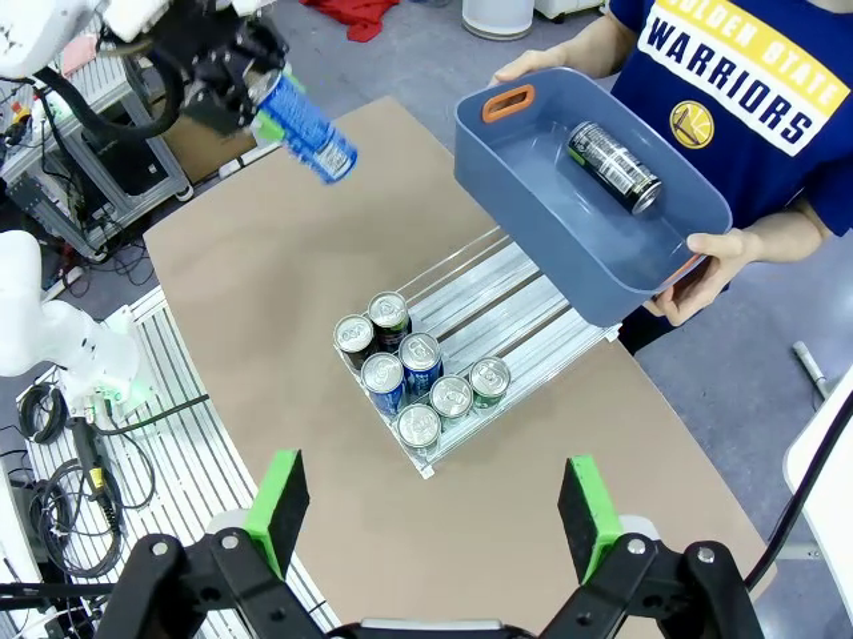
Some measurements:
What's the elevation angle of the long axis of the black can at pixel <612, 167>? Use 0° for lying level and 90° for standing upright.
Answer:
3°.
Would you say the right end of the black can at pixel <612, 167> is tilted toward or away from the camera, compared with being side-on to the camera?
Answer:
Toward.
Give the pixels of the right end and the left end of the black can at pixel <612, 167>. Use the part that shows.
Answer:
<651, 203> and <572, 131>
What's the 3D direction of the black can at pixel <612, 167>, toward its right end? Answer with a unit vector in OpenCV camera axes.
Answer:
x=0.56, y=0.74, z=-0.37
